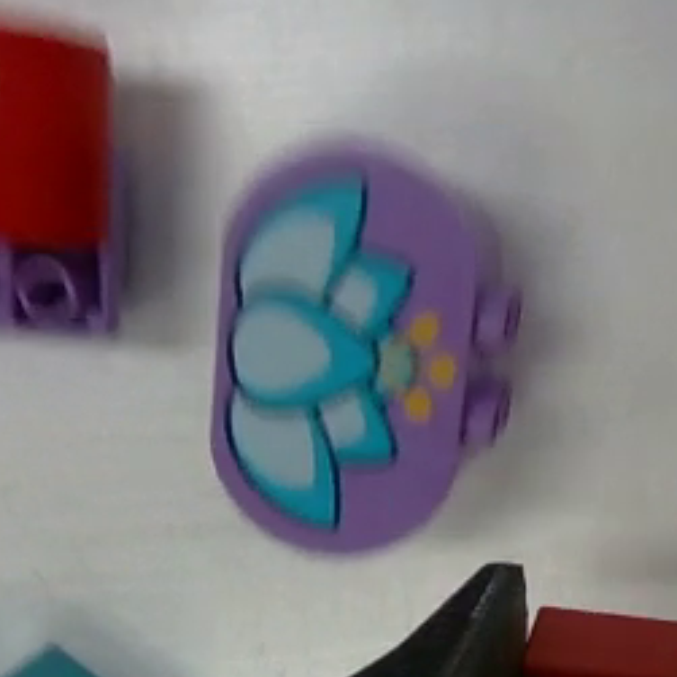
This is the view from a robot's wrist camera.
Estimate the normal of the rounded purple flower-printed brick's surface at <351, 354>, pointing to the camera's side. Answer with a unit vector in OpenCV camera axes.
[-0.23, 0.09, -0.97]
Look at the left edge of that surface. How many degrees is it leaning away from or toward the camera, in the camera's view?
13 degrees away
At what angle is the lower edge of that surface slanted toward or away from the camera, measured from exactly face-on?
6 degrees away
